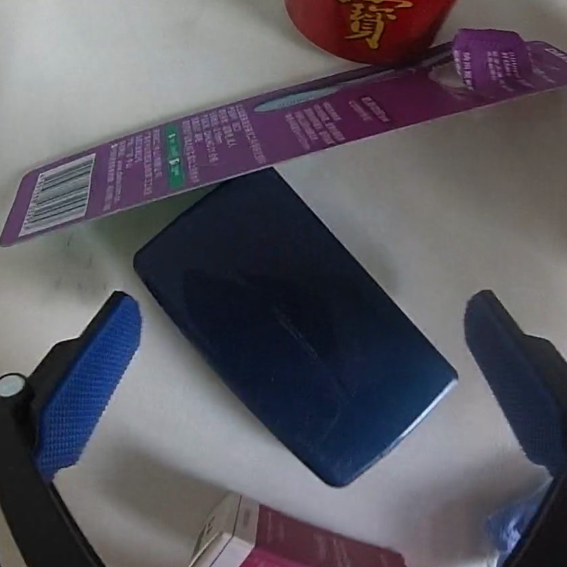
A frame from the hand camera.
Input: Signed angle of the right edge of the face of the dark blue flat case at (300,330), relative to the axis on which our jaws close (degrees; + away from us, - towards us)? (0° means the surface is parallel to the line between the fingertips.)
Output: 2
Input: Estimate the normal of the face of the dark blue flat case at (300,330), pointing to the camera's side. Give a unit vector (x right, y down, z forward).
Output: x=0.01, y=-0.05, z=-1.00
